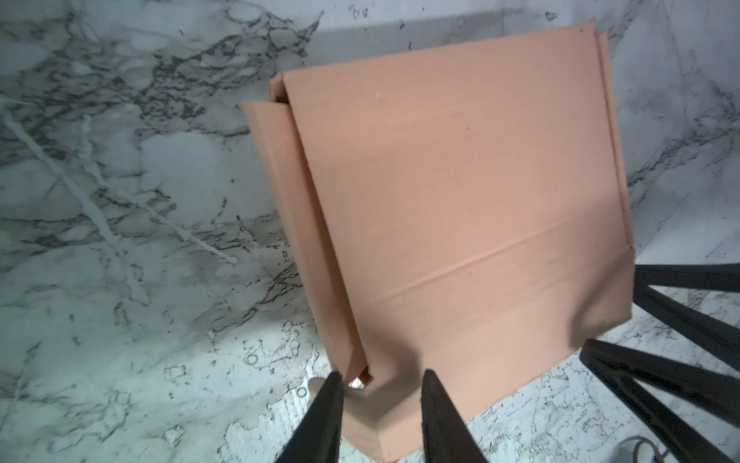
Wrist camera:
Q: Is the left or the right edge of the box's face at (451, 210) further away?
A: Right
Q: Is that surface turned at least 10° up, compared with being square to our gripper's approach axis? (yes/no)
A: Yes
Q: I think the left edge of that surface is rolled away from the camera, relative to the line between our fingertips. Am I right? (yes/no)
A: No
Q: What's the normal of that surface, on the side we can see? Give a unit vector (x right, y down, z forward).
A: [0.25, 0.02, -0.97]
